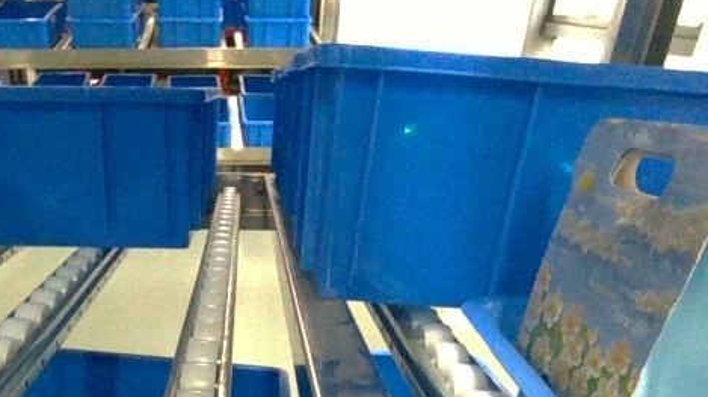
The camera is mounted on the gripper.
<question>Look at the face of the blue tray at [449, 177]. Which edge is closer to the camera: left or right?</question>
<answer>left</answer>
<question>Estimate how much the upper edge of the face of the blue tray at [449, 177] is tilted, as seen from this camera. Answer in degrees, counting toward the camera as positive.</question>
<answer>13</answer>
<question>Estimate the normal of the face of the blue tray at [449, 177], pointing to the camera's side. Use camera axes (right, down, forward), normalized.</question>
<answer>x=0.16, y=0.25, z=-0.96</answer>
